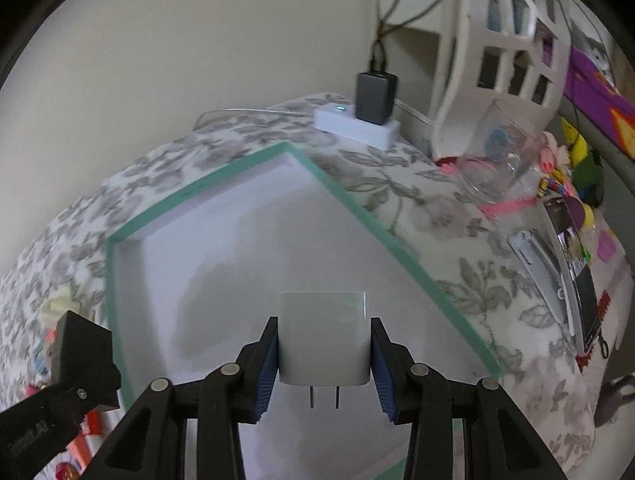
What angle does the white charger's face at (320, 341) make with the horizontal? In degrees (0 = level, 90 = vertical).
20 degrees

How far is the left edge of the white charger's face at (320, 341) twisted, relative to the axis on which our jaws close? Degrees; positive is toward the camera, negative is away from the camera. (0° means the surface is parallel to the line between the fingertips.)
-4

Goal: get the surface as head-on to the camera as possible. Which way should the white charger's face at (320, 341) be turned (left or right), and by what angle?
turn it right by 5 degrees

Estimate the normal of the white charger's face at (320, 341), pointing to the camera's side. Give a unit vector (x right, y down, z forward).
[-0.09, -0.29, -0.95]

